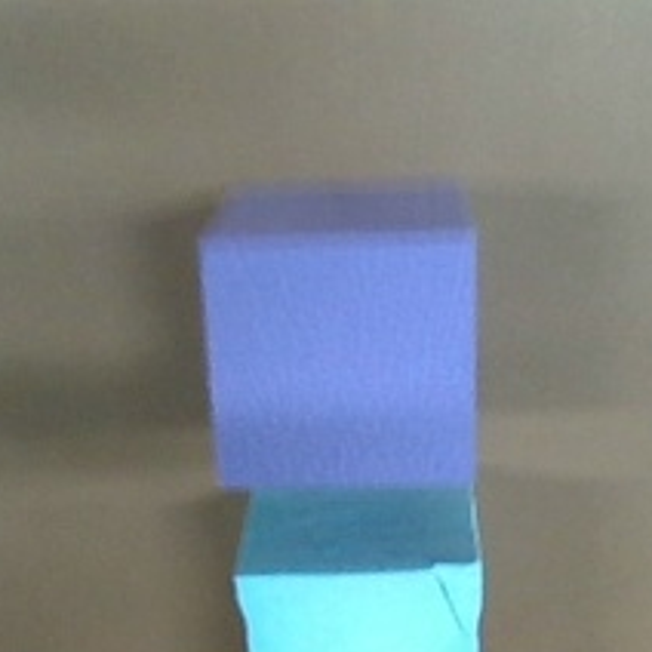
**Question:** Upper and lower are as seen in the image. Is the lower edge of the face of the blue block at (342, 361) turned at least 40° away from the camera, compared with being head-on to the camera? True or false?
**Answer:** False

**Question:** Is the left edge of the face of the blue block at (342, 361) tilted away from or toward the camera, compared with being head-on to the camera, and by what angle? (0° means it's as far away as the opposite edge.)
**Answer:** 5° away from the camera

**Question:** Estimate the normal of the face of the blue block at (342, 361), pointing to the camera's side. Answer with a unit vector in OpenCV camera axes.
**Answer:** x=-0.10, y=0.35, z=-0.93

